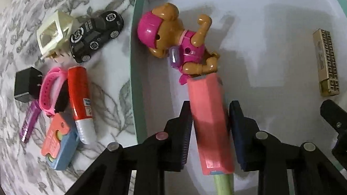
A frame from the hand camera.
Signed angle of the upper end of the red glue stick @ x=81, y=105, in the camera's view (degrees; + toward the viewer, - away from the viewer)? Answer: -4
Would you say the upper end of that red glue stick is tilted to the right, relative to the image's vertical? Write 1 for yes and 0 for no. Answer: 0
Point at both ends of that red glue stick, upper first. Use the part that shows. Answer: x=77, y=66 and x=89, y=144
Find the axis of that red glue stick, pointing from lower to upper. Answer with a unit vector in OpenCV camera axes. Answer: (-0.21, -0.98, 0.03)
